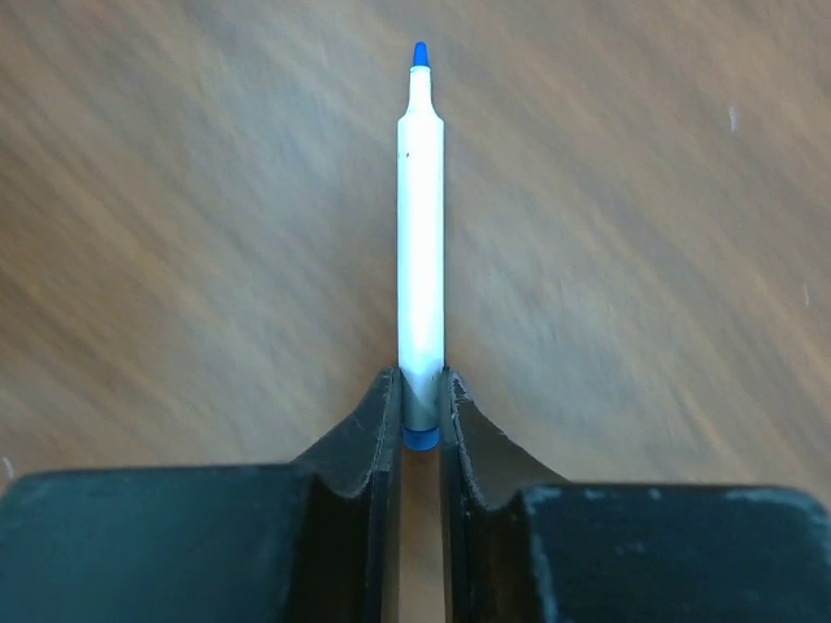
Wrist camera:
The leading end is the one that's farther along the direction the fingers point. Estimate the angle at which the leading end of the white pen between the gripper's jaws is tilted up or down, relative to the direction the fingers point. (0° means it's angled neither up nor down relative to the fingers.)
43 deg up

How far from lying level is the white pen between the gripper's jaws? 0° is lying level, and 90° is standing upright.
3 deg

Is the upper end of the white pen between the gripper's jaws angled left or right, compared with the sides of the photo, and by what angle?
0 deg

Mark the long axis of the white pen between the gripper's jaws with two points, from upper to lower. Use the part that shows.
(421, 42) and (422, 449)

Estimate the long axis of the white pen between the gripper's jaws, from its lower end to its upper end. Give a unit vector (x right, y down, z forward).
[0.00, -1.00, -0.04]

